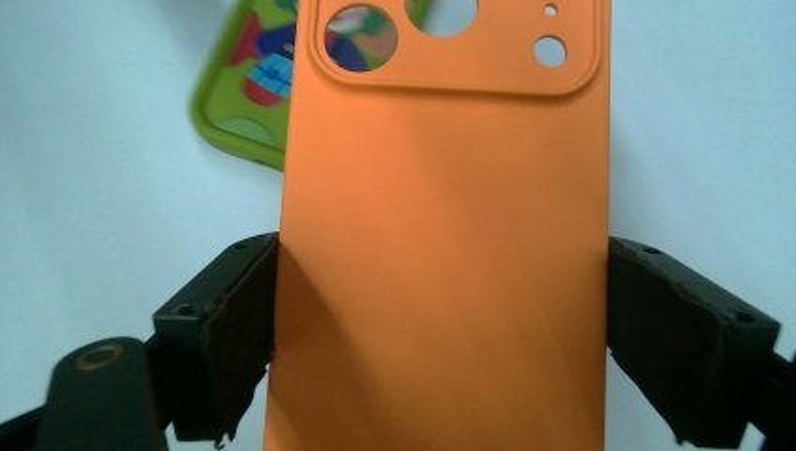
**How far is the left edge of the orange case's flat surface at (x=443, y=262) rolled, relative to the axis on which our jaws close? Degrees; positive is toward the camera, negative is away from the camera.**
-2

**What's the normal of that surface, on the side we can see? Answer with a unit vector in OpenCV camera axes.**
(-0.02, -0.04, -1.00)

